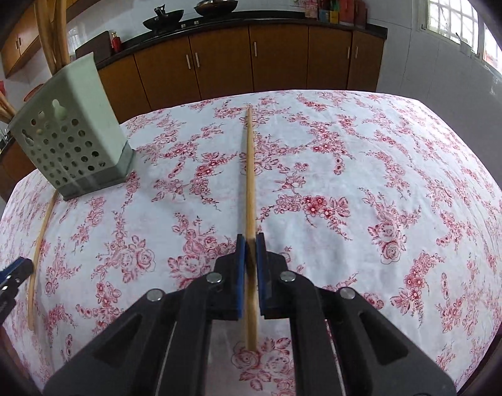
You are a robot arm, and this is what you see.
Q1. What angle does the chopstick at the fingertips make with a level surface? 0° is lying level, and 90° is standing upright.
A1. 0 deg

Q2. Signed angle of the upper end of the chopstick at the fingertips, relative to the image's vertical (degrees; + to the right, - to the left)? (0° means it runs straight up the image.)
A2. -1

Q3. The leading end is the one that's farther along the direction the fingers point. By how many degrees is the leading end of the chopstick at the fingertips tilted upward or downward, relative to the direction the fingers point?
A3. 36 deg up

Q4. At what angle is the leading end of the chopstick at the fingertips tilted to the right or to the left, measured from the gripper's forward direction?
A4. 0 deg

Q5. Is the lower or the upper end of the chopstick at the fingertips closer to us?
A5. Lower

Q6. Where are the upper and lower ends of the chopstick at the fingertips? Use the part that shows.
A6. (249, 106) and (252, 351)

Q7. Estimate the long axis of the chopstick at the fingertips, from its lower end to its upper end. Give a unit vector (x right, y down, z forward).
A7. [-0.01, -0.79, 0.61]

